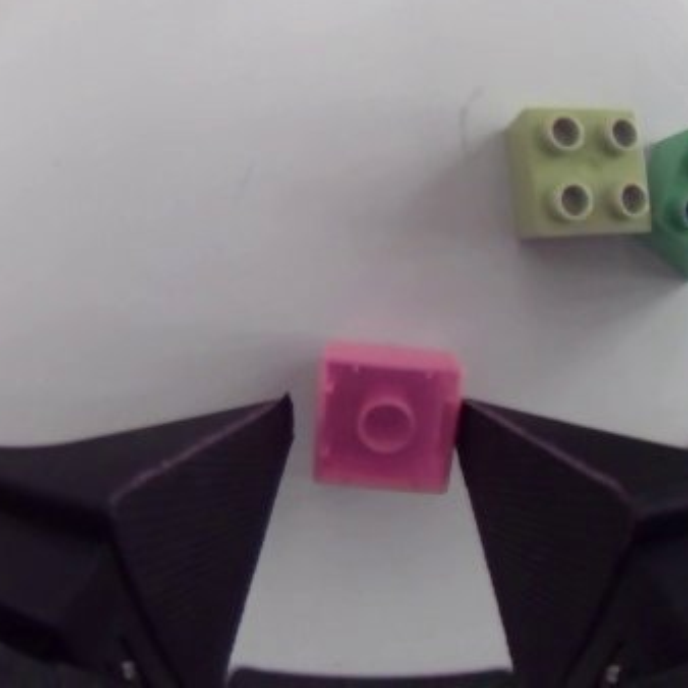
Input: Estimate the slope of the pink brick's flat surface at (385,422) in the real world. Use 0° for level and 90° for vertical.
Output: 1 degree.
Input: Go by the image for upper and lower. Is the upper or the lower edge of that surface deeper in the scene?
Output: Lower.
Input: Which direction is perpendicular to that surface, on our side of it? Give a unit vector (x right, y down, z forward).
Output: [-0.07, 0.19, -0.98]
